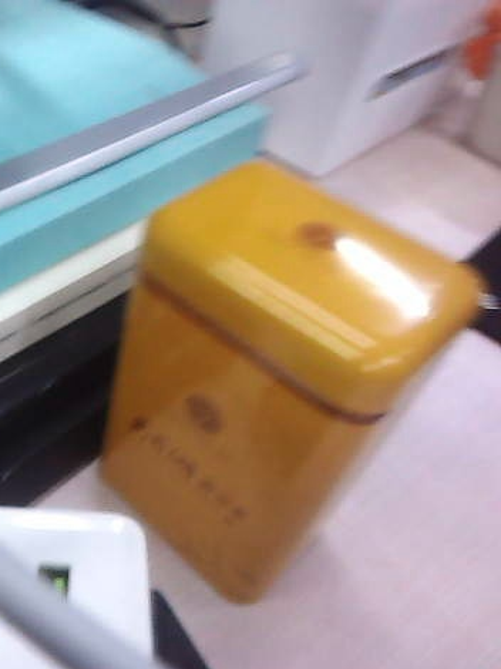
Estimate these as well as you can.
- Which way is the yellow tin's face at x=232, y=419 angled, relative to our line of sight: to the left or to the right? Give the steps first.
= Normal (right, down, forward): [-0.58, 0.45, -0.68]
Result: left
